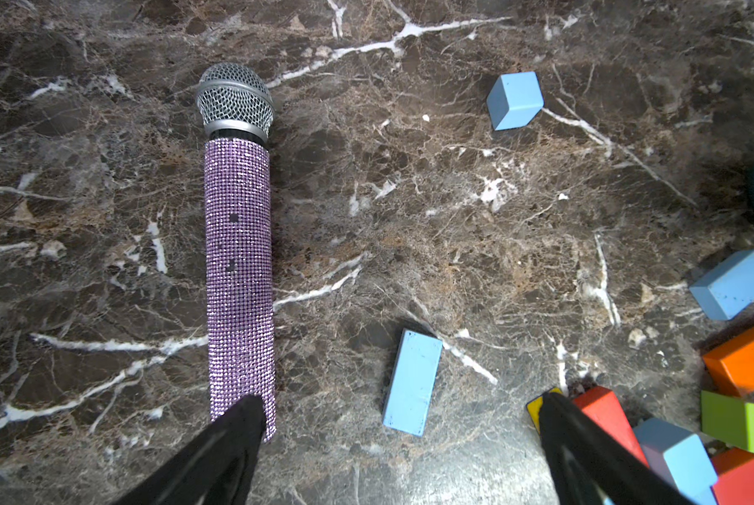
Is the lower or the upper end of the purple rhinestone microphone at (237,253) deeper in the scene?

Upper.

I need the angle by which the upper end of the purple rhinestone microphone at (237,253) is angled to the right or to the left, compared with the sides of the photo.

1° left.

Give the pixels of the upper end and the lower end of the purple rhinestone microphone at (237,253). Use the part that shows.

(233,62) and (240,447)

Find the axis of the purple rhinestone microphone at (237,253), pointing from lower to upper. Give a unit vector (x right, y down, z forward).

(-0.09, -0.99, 0.12)

